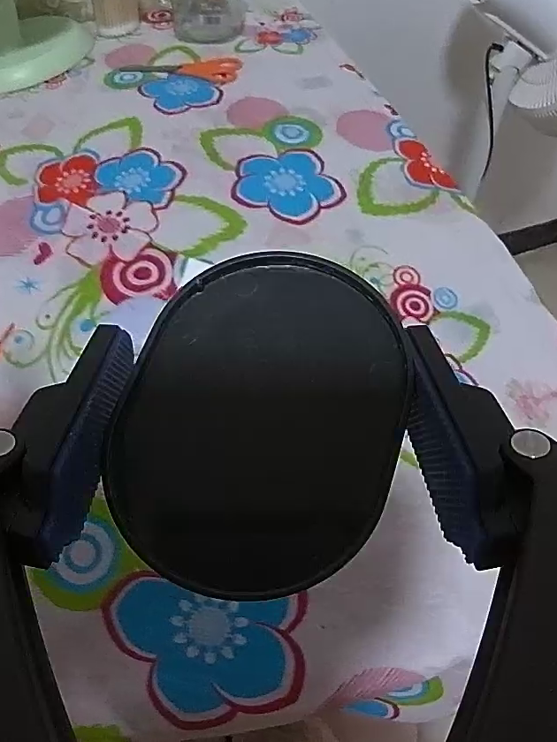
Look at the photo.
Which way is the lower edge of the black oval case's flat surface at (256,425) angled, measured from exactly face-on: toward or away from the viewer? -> toward
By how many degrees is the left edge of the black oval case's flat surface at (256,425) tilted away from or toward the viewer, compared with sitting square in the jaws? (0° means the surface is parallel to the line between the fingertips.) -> away by 3 deg
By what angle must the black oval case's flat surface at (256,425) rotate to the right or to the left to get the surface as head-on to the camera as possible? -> turn it right by 3 deg
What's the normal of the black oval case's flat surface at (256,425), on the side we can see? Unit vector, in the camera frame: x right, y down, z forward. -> (-0.02, -0.31, -0.95)
